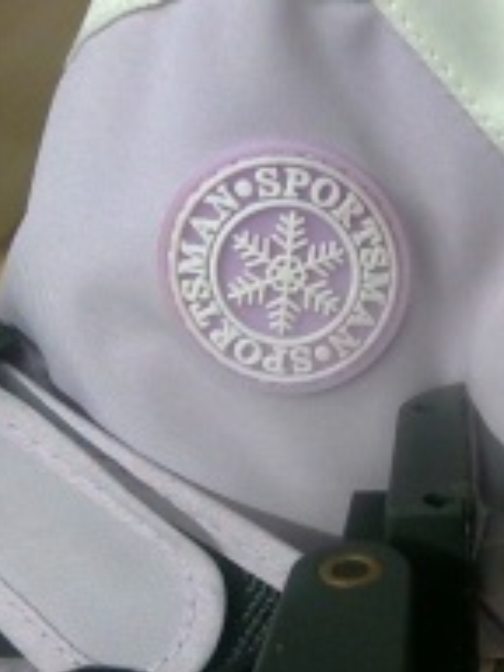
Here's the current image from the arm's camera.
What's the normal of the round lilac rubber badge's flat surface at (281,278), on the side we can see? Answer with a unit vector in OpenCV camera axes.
[-0.31, 0.18, -0.93]
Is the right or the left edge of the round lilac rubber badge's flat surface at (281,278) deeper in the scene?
the left edge
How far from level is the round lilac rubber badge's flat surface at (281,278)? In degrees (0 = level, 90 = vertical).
42 degrees
